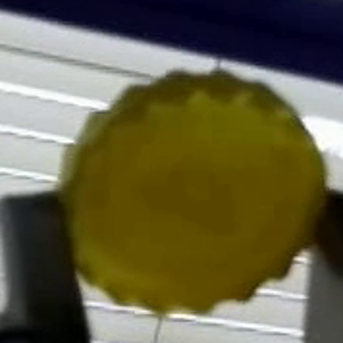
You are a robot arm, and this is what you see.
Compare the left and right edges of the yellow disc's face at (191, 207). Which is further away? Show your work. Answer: Normal (right, down, forward): x=0.20, y=0.16, z=-0.97
Result: right
